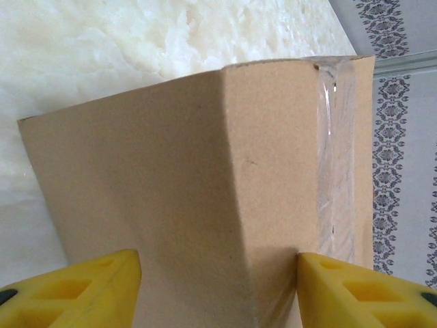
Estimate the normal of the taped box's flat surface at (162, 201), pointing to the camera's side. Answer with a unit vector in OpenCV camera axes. (-0.62, 0.30, -0.72)
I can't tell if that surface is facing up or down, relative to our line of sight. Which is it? down
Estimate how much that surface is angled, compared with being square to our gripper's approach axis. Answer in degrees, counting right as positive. -39
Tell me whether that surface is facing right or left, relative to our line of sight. left
